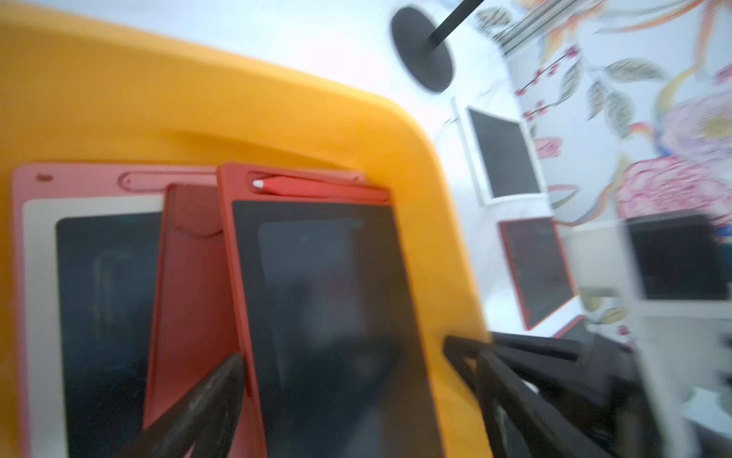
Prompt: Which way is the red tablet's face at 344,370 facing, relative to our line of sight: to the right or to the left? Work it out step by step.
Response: Normal (right, down, forward): (0.72, -0.23, -0.66)
Result: To the right

